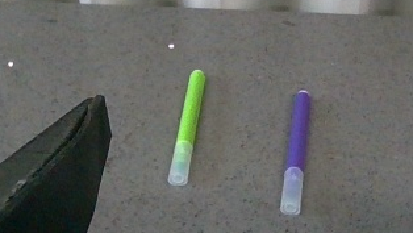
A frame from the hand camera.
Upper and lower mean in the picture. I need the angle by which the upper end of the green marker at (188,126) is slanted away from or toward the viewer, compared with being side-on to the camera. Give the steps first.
Ends: upper (199,70); lower (176,185)
Axis, lower to upper (right, down, forward): [0.11, -0.73, 0.67]
Result: 41 degrees away from the viewer.
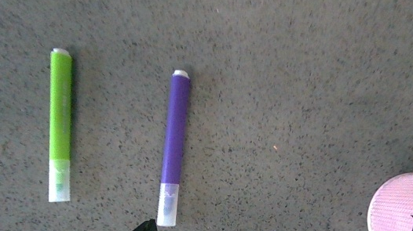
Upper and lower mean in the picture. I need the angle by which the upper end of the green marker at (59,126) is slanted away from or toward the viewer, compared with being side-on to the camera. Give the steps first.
Ends: upper (61,48); lower (58,201)
Axis, lower to upper (right, down, forward): [-0.01, -0.97, 0.23]
Result: 11 degrees away from the viewer.
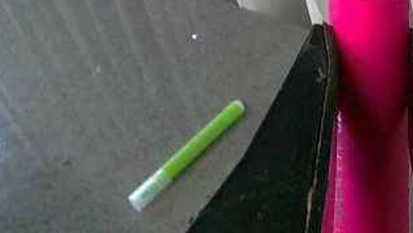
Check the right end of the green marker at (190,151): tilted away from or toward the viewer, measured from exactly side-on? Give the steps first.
Ends: right (242,103); left (132,205)
Axis, left to right (right, down, forward): [0.73, -0.63, 0.26]
Result: Away from the viewer.
